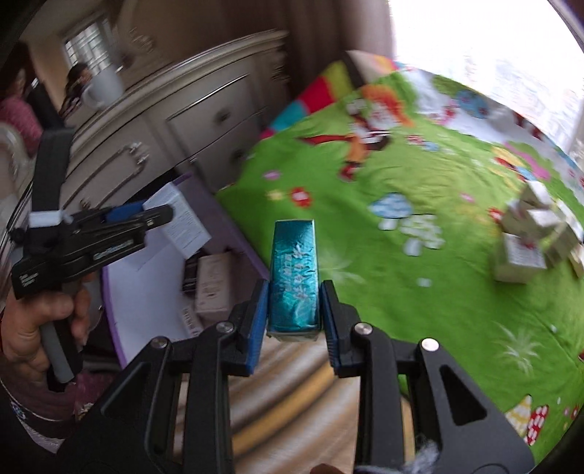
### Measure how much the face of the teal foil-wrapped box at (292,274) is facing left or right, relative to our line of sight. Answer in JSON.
{"direction": "left", "degrees": 2}

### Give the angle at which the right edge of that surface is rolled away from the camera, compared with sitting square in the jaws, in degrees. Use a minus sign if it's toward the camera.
-1

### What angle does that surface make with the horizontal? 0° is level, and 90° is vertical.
8 degrees

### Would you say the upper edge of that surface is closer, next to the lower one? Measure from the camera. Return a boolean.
false

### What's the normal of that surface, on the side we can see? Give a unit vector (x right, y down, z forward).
[-0.03, -0.57, -0.82]

